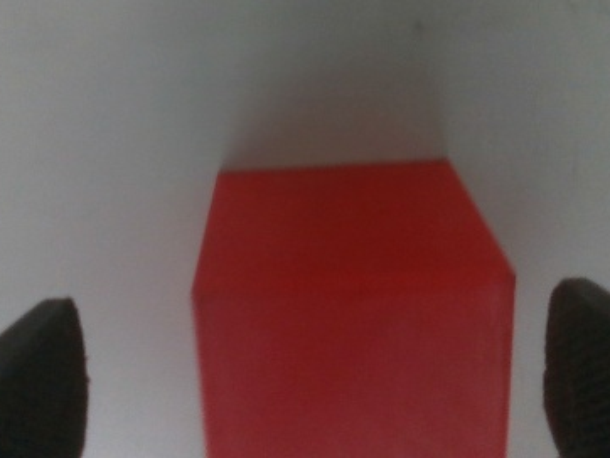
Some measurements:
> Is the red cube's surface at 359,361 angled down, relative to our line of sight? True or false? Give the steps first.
Normal (right, down, forward): (0.05, 0.36, -0.93)
Result: true
